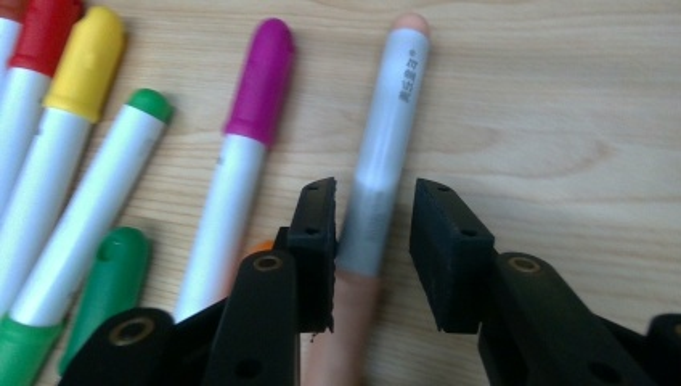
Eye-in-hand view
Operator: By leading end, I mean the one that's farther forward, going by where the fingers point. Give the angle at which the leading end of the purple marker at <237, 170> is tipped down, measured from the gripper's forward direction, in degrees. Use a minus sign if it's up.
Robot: -64
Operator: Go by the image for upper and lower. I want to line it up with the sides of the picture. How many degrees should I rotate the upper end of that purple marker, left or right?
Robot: Turn it left by 16 deg
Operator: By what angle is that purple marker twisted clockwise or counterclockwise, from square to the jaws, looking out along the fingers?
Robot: Clockwise by 14 deg
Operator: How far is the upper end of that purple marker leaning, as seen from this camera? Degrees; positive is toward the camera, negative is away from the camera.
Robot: -9
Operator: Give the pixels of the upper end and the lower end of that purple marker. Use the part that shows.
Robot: <280, 20> and <194, 323>
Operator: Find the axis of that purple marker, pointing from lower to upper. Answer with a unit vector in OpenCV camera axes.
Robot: (0.23, -0.96, 0.14)
